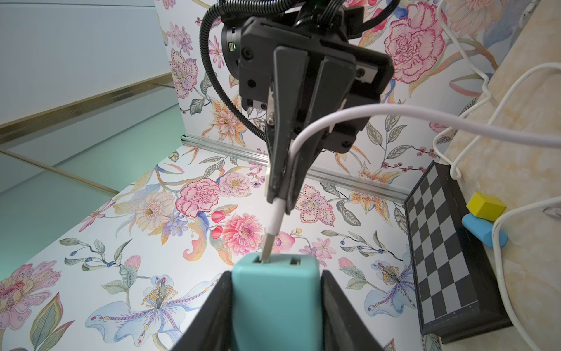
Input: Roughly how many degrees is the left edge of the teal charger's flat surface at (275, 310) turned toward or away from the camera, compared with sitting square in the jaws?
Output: Away from the camera by 4°.
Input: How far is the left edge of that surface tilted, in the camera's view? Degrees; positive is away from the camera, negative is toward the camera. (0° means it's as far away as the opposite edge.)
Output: 5
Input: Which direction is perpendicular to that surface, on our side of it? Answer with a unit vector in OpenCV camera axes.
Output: (-0.05, -0.02, -1.00)
